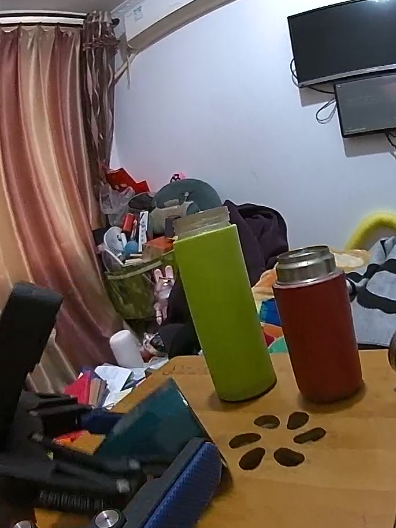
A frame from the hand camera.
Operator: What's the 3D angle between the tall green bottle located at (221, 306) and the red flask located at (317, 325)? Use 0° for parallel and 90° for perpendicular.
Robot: 3 degrees
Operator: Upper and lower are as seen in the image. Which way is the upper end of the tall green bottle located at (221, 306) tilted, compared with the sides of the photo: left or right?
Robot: Left
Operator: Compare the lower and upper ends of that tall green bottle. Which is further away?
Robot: Lower
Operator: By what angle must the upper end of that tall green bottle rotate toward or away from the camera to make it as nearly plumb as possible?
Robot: Turn it 2 degrees toward the camera
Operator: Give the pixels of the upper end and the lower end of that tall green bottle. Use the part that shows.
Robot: (201, 210) and (247, 401)
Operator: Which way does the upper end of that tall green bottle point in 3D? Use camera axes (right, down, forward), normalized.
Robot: (-0.23, -0.97, -0.09)
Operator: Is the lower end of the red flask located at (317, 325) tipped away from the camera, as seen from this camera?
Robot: Yes
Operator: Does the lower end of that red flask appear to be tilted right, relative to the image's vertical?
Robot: Yes
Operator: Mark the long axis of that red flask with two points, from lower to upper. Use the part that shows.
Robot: (335, 402) and (300, 248)
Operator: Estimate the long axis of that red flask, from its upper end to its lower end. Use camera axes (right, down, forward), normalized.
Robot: (0.27, 0.96, 0.08)
